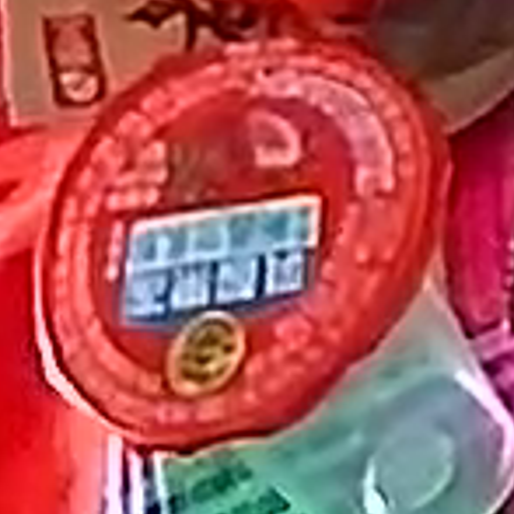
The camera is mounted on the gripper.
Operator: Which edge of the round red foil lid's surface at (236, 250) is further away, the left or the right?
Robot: Left.
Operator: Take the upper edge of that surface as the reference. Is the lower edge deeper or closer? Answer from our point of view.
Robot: Closer.
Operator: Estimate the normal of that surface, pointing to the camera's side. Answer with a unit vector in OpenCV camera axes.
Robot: [-0.45, -0.57, -0.69]
